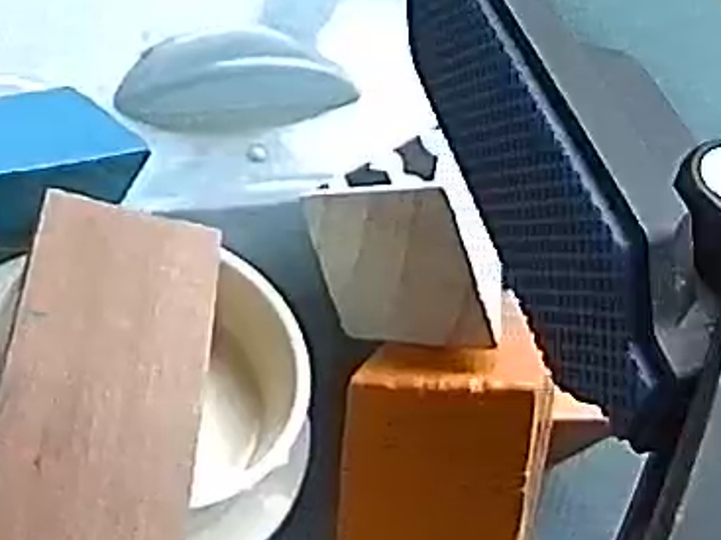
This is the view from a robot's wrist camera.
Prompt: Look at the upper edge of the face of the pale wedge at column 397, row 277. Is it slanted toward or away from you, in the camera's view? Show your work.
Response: Normal (right, down, forward): [-0.68, 0.38, -0.63]
Result: Toward

